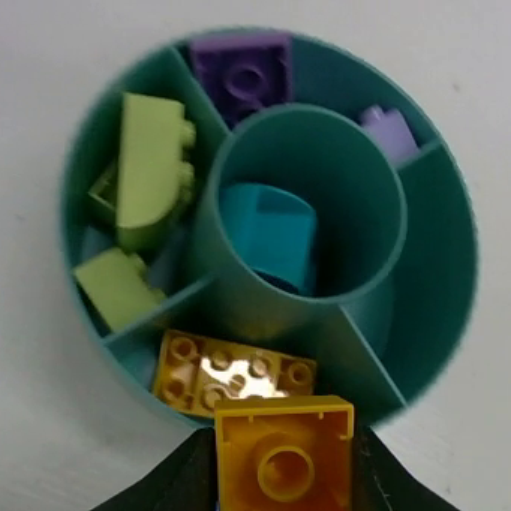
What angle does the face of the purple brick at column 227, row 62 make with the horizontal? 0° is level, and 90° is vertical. 68°
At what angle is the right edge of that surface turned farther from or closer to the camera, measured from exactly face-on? 2° farther
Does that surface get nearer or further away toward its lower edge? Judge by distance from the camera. further away
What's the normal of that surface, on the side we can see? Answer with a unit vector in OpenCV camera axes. (0.07, 0.78, -0.62)
